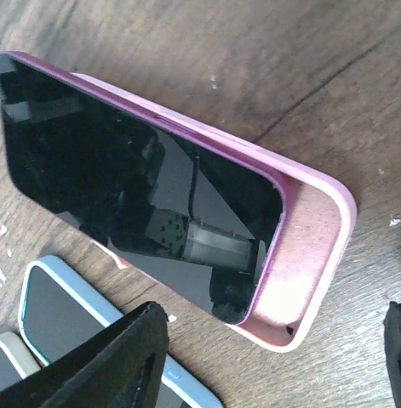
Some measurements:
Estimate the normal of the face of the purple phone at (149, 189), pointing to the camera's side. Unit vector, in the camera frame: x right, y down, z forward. x=-0.56, y=0.32, z=-0.76
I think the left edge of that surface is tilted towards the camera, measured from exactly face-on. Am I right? No
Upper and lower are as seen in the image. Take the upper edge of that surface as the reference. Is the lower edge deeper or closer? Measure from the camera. Deeper
